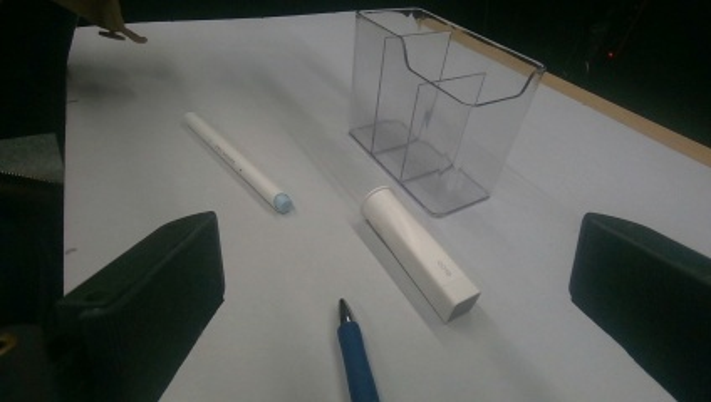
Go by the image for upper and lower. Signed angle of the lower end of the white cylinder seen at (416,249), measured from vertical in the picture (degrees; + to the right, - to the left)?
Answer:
39
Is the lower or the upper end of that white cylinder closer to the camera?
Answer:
lower
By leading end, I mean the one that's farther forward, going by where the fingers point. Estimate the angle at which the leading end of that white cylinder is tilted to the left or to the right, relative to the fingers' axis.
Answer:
34 degrees left
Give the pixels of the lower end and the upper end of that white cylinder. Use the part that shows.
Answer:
(466,312) and (370,192)
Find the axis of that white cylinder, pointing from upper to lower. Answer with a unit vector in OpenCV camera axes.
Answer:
(0.49, 0.66, -0.57)
